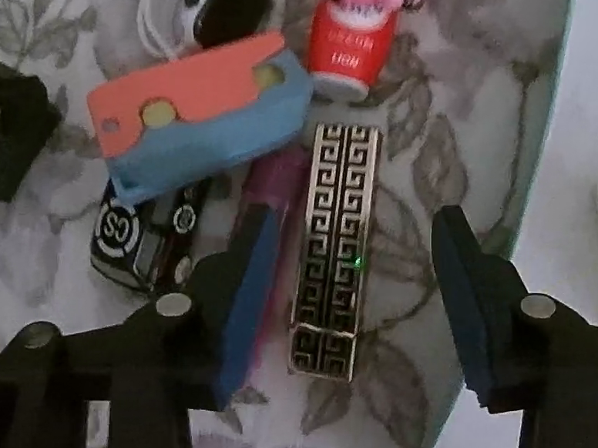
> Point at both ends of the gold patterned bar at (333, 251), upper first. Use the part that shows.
(350, 124) and (316, 377)
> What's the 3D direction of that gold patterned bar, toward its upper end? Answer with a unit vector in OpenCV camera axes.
x=0.15, y=-0.99, z=0.02
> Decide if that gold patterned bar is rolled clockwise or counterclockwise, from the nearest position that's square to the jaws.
CW
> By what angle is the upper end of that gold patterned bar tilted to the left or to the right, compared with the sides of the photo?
8° right
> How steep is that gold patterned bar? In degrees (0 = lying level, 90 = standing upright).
0°
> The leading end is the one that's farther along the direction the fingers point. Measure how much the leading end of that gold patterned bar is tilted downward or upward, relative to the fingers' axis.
57° up
